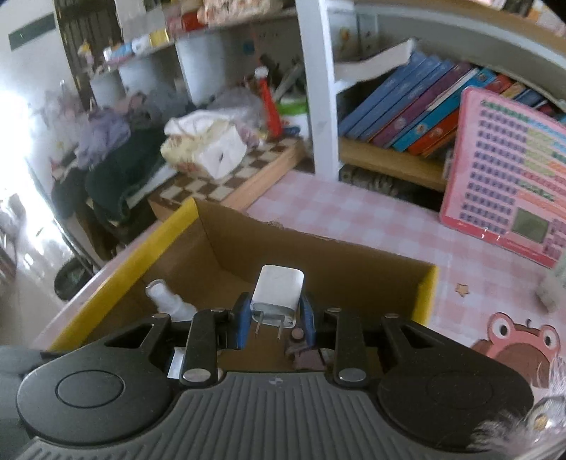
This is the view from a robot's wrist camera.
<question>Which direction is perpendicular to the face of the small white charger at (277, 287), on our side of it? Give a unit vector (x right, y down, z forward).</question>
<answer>(0.01, -0.71, -0.70)</answer>
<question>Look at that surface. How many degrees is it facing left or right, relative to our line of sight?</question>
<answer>0 deg.</answer>
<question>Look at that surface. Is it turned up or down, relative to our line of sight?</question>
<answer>Up.</answer>
